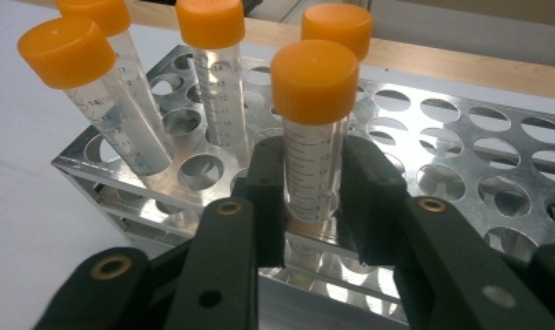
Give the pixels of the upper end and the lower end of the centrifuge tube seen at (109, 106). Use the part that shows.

(41, 24) and (161, 170)

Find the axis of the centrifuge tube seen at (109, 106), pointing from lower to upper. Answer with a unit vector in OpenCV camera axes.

x=-0.07, y=-0.51, z=-0.86

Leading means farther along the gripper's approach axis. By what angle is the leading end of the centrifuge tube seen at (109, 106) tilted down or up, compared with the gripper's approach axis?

49 deg down

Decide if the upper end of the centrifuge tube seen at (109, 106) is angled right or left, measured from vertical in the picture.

left

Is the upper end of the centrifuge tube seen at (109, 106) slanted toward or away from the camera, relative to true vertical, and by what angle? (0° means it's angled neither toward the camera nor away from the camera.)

6 deg toward

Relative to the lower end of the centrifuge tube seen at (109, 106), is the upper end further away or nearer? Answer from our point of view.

nearer

